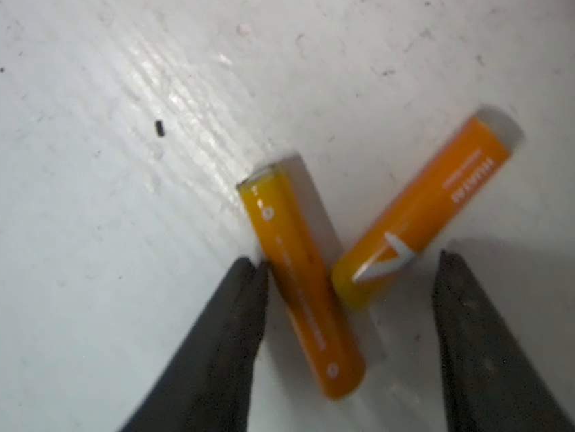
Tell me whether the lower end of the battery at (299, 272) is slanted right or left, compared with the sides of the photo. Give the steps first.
Ends: lower (348, 393); upper (258, 170)
Result: right
